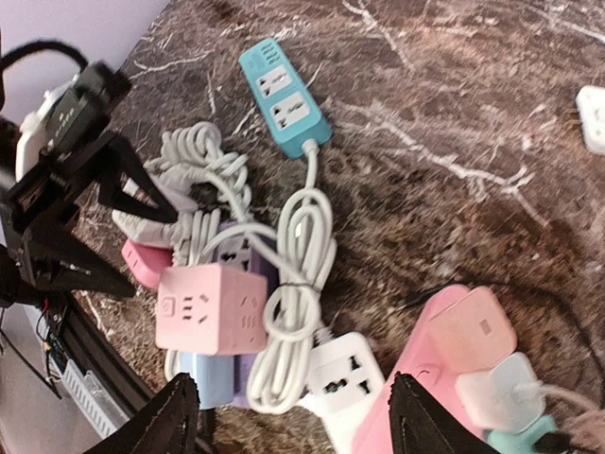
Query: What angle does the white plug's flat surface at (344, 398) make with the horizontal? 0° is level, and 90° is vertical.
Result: 19 deg
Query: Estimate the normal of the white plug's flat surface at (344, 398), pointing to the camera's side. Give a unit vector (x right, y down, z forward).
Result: (-0.06, -0.43, -0.90)
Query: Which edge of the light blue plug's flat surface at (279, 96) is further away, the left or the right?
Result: left
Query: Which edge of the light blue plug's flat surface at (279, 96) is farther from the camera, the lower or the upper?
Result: upper
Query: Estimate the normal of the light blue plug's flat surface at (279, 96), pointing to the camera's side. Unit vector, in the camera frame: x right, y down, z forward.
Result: (-0.38, -0.26, -0.89)
